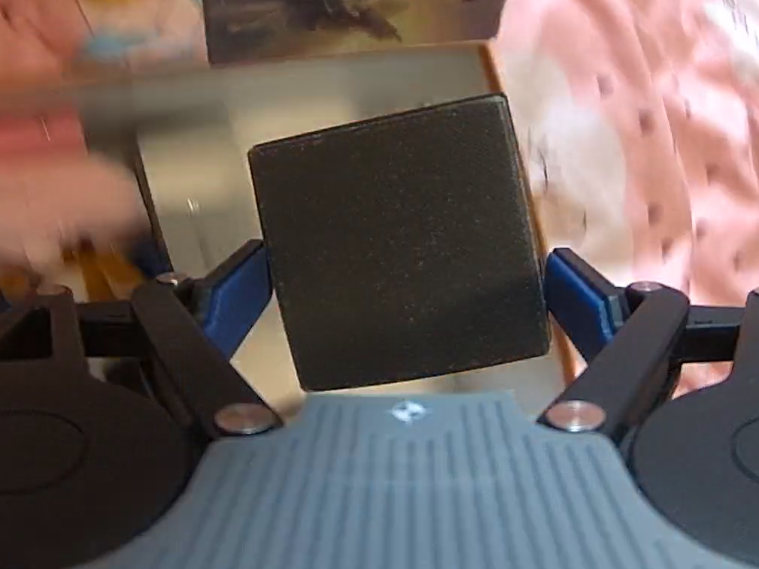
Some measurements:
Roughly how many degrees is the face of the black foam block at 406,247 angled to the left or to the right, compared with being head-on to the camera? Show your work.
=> Normal (right, down, forward): (-0.05, 0.18, -0.98)
Result: 0 degrees
